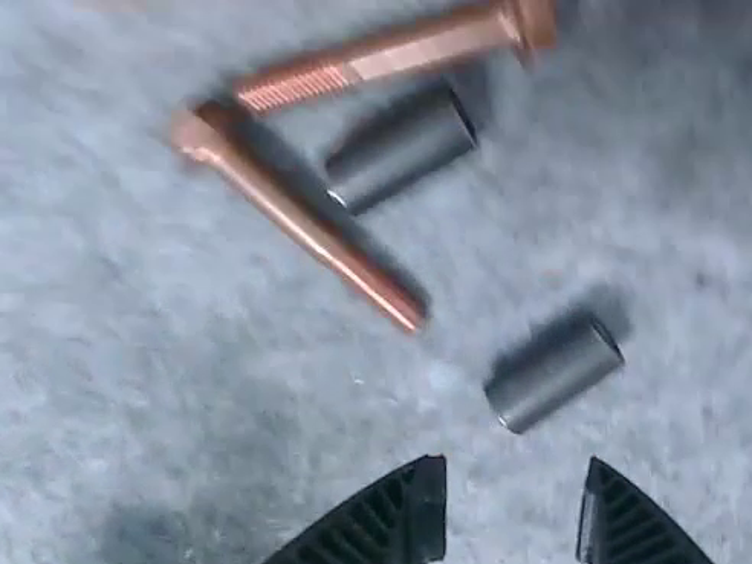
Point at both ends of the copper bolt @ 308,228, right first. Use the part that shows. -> 420,325 and 178,115
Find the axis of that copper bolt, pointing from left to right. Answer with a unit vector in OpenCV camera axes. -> [0.75, 0.66, 0.09]
